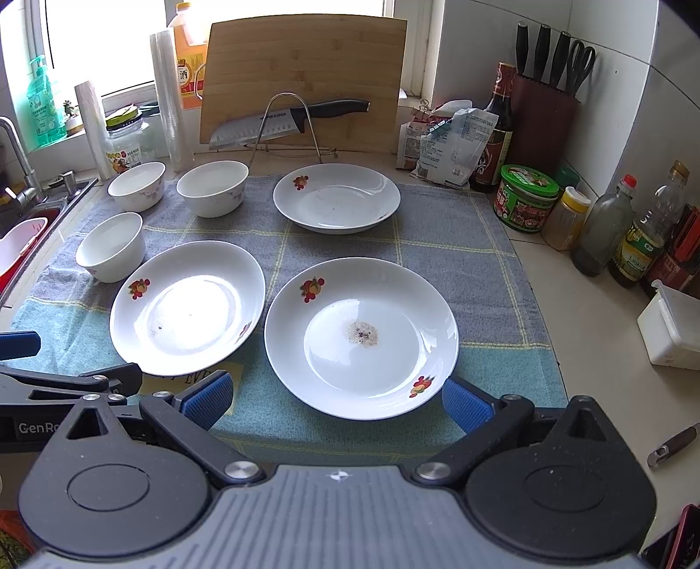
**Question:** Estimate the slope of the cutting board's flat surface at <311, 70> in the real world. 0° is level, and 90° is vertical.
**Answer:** 68 degrees.

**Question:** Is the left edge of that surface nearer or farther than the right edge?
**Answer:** Farther.

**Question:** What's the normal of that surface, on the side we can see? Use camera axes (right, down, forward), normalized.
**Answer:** [-0.10, 0.41, -0.91]

